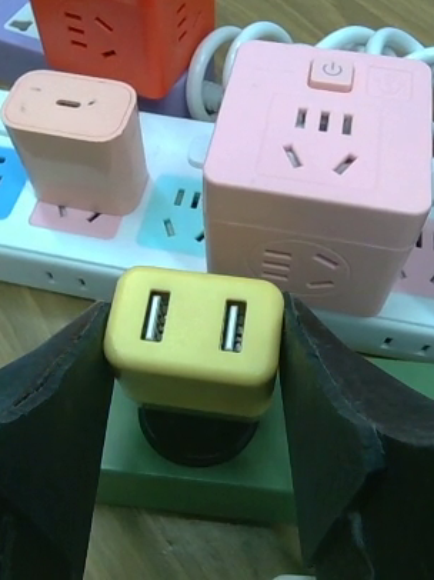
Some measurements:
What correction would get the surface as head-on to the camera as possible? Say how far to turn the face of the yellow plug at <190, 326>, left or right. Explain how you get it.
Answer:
Normal (right, down, forward): [0.00, -0.37, -0.93]
Result: turn it right by 3°
